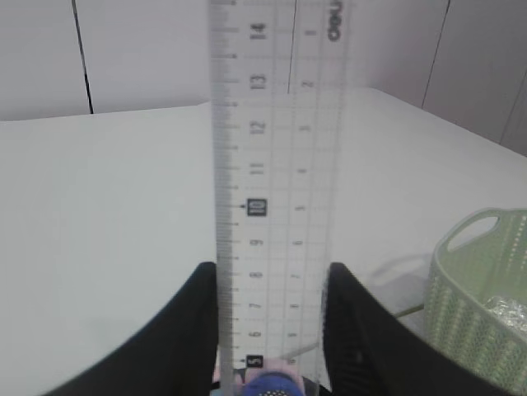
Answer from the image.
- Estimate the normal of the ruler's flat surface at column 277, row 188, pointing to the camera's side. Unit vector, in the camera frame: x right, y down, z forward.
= [0.06, 0.41, -0.91]
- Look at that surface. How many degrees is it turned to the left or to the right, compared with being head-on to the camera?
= Right by 6°.
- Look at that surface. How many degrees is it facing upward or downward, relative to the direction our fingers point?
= Down by 1°.
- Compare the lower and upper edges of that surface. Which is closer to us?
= Upper.
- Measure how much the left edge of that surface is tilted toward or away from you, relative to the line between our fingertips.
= Toward by 4°.
